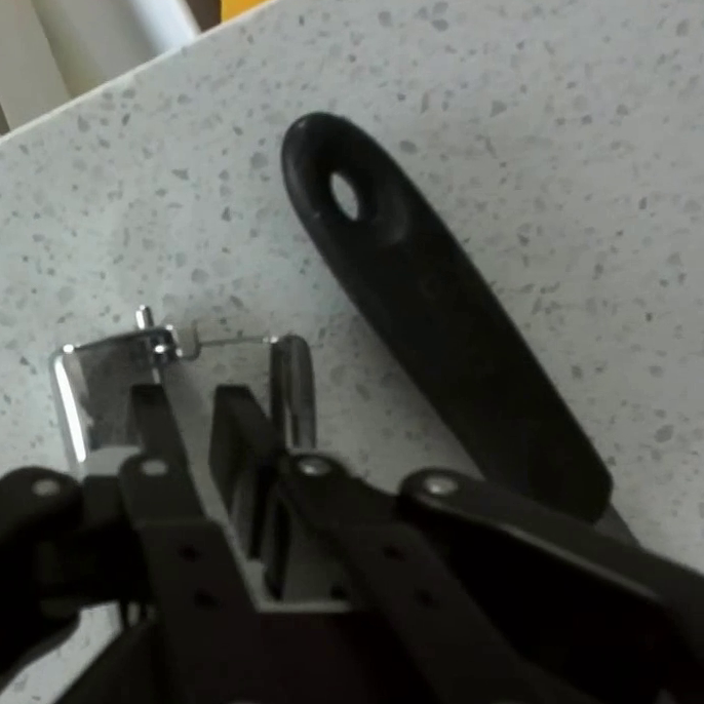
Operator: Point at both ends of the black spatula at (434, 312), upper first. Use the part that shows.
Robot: (297, 119) and (590, 532)
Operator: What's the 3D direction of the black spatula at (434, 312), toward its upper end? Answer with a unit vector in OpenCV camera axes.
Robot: [-0.53, -0.79, -0.31]
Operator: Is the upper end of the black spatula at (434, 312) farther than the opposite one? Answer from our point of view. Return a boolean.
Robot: false
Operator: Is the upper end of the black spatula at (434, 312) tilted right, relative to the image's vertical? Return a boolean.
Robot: false
